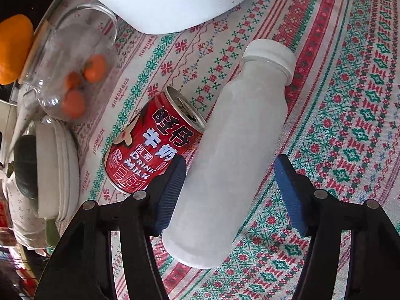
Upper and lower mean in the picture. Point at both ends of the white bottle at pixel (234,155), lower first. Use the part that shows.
(187,266) and (276,41)
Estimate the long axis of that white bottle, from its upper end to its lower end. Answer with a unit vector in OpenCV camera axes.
[-0.37, 0.92, 0.10]
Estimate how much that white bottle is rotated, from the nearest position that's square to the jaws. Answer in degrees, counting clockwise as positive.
23
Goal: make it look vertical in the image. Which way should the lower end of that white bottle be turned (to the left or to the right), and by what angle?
Turn it right by 22°
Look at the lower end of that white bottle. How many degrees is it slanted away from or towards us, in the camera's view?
Away by 5°
